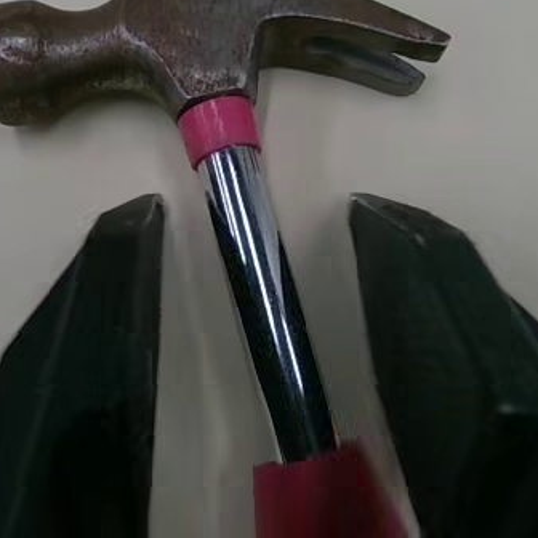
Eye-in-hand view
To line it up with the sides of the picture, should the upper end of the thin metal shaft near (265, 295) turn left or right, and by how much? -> Turn it right by 16°.
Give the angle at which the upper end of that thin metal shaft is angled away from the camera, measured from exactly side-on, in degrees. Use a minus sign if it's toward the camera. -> 6
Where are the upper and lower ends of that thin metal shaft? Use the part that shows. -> (224, 149) and (311, 456)
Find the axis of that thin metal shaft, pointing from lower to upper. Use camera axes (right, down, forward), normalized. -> x=-0.27, y=-0.95, z=0.13
